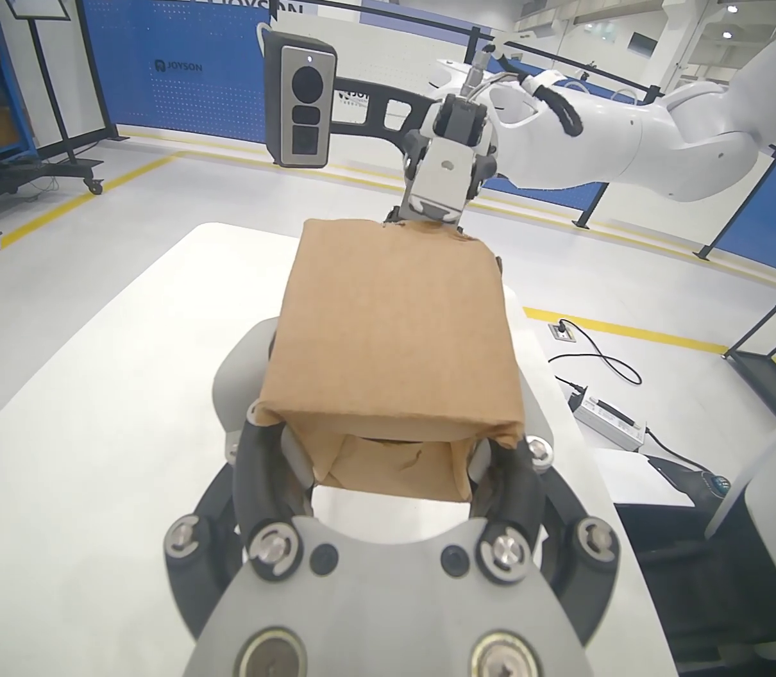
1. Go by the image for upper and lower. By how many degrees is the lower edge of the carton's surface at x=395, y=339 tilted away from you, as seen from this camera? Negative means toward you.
-34
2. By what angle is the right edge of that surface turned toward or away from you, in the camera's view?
Away by 3 deg
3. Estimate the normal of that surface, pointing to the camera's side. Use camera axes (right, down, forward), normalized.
x=0.02, y=-0.56, z=-0.83
